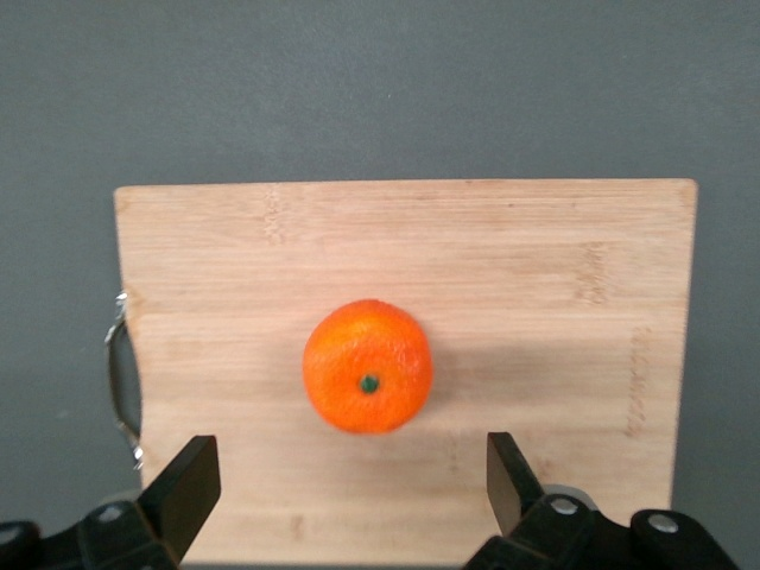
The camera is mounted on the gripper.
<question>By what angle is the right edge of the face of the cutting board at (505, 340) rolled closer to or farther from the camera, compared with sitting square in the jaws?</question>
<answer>Closer to the camera by 1°.</answer>
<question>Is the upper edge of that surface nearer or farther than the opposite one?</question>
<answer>Nearer.</answer>
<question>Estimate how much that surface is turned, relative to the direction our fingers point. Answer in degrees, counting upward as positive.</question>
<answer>-3</answer>
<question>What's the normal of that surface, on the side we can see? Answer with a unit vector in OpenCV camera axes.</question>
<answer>x=-0.03, y=0.13, z=-0.99</answer>
